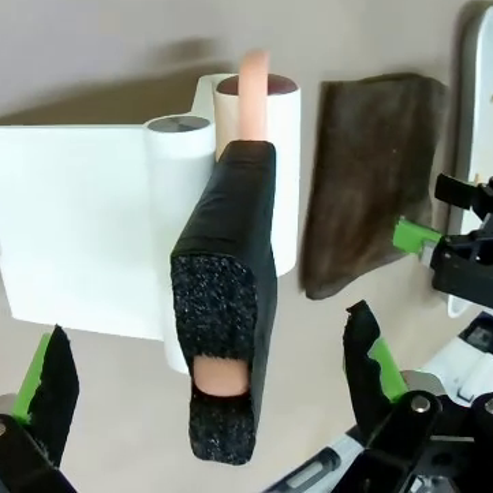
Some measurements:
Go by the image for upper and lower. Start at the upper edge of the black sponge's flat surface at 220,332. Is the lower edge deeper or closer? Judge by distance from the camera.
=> Deeper
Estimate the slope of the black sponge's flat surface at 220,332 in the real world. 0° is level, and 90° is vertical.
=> 43°
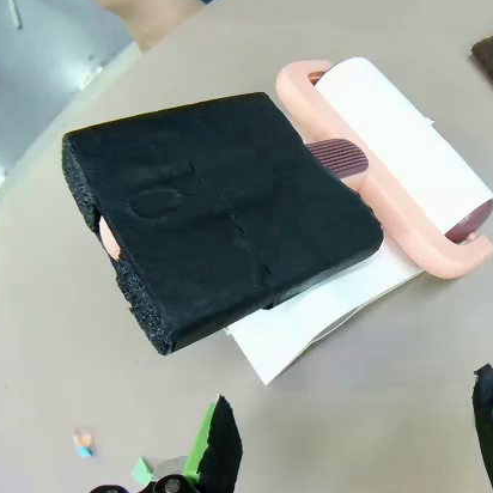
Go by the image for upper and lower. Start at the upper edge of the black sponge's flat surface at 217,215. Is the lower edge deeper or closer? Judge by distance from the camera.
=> Closer
